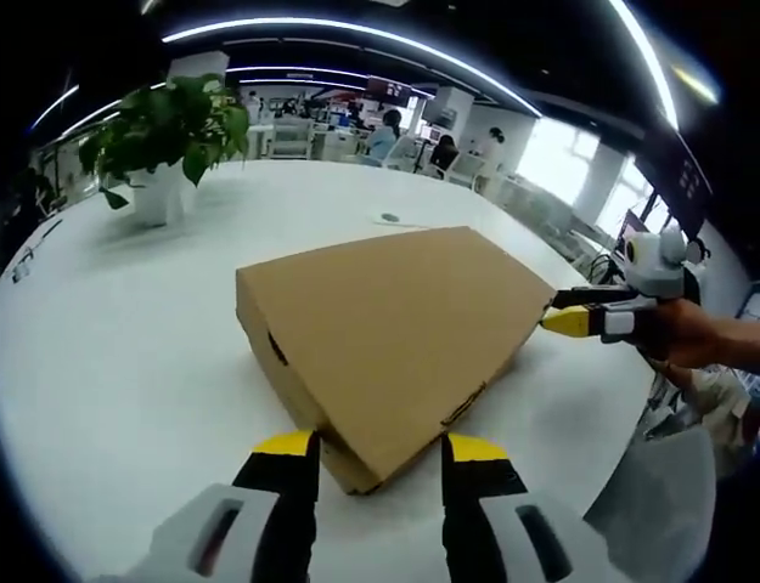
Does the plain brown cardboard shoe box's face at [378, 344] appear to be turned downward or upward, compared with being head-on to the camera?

upward

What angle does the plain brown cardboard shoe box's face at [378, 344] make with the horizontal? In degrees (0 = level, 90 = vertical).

3 deg

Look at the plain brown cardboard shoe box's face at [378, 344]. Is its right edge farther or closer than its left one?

farther

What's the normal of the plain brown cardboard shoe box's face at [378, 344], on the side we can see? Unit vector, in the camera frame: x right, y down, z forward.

[0.25, -0.73, -0.63]

